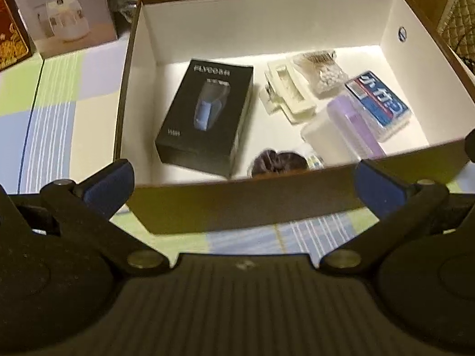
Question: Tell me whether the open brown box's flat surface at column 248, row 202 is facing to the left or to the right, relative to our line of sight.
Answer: To the right

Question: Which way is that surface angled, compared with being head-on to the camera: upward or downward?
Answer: Downward

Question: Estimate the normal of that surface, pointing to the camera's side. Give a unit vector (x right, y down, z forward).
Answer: (0.11, 0.90, -0.42)

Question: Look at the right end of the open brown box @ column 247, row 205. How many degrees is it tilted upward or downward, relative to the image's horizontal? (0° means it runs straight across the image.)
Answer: Upward by 8 degrees

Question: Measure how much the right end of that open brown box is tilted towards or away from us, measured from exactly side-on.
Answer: 0 degrees

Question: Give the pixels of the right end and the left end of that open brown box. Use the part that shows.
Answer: column 364, row 184 and column 128, row 216

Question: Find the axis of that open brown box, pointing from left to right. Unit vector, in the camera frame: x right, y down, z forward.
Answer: (0.99, -0.13, -0.02)

